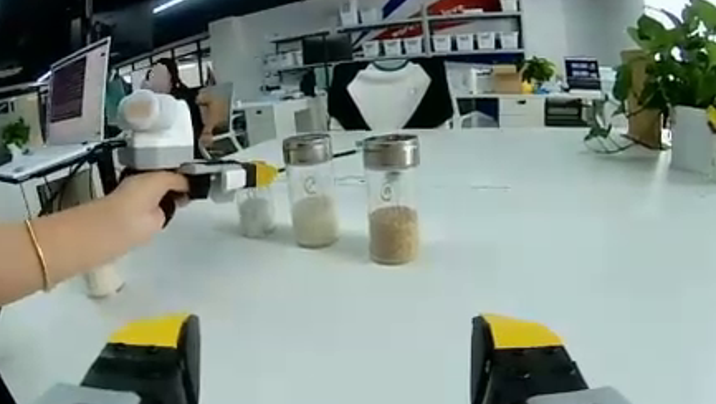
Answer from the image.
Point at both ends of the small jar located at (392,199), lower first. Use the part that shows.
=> (394,264) and (389,134)
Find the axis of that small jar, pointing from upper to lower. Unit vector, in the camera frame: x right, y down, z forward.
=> [0.07, 0.94, 0.33]
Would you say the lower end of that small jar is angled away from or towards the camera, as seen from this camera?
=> Away from the camera.
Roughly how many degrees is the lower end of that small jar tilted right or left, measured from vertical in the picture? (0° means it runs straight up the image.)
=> 2 degrees right.
